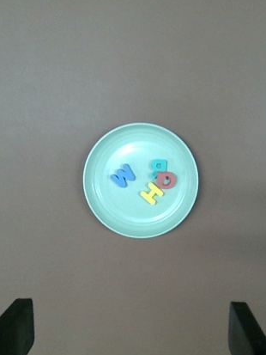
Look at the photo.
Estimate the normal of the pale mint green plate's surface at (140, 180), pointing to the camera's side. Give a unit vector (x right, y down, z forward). x=-0.09, y=0.09, z=-0.99
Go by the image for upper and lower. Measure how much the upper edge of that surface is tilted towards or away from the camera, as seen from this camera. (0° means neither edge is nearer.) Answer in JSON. {"direction": "towards", "degrees": 5}
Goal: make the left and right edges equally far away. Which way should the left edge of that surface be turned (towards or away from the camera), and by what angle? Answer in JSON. {"turn": "towards", "degrees": 4}
